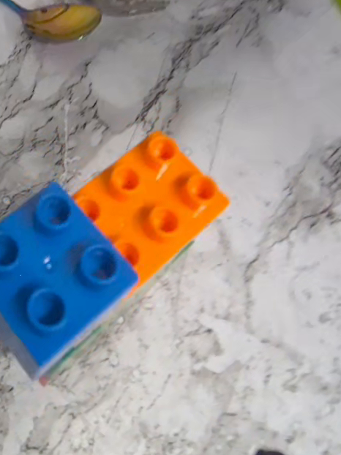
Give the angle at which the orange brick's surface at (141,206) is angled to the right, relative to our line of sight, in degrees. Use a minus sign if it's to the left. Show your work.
Normal (right, down, forward): x=0.42, y=-0.37, z=-0.83
Result: 24
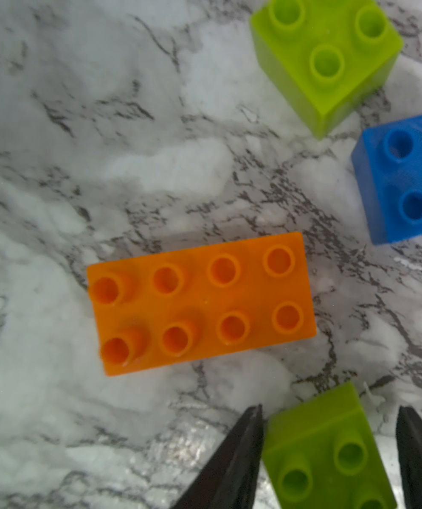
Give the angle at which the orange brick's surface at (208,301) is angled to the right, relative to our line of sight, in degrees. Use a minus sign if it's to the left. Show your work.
Normal (right, down, forward): x=-0.31, y=0.01, z=-0.95
Result: -19
